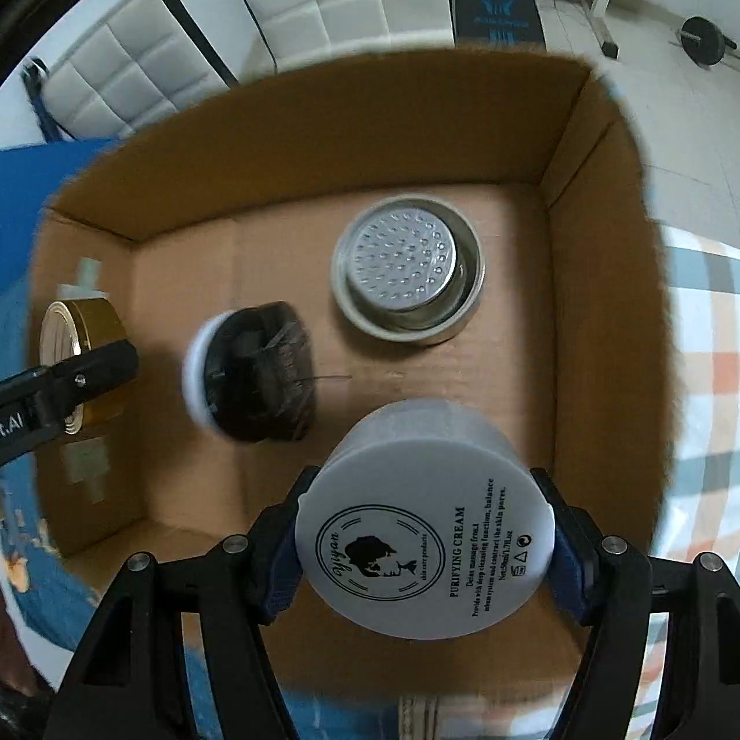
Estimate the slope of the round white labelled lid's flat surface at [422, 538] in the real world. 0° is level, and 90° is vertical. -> 6 deg
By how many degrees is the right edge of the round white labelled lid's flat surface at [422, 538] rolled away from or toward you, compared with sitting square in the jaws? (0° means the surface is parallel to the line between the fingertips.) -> toward me by 3 deg
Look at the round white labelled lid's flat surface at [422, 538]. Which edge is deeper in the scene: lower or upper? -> the lower edge
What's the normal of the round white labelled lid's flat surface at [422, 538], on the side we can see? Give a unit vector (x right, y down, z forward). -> [-0.19, 0.11, -0.98]
